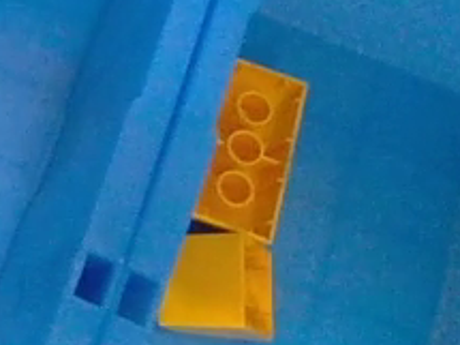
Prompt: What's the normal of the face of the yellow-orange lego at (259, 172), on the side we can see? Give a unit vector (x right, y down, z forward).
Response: x=0.38, y=-0.29, z=-0.88

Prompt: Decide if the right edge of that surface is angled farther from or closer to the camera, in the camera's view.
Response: farther

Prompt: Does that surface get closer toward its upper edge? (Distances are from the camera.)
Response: no

